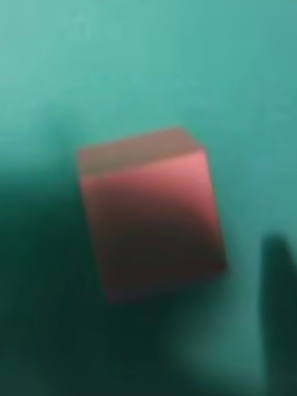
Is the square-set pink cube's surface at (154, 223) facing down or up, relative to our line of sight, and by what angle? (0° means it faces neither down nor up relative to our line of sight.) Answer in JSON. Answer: {"direction": "down", "degrees": 20}
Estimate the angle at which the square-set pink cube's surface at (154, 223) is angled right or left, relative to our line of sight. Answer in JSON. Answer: {"direction": "right", "degrees": 8}
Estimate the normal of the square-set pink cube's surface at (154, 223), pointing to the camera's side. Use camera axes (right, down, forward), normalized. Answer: x=0.13, y=0.29, z=-0.95
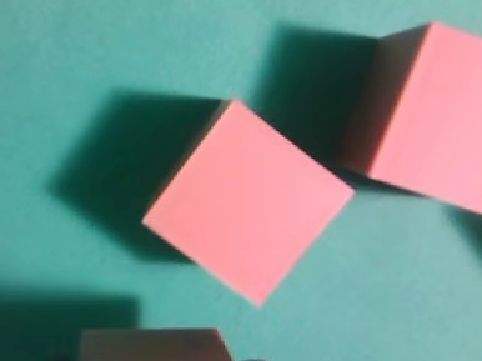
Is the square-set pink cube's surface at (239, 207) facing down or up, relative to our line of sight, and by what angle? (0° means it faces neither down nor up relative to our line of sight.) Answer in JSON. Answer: {"direction": "down", "degrees": 8}
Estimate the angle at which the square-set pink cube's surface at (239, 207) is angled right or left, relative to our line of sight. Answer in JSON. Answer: {"direction": "right", "degrees": 4}
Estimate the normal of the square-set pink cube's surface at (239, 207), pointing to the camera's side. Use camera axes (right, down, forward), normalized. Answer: x=0.08, y=0.09, z=-0.99
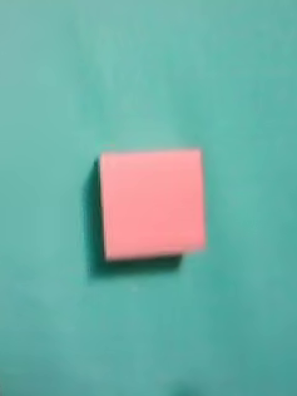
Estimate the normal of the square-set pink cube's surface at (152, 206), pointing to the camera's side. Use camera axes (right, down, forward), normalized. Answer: x=0.13, y=0.05, z=-0.99
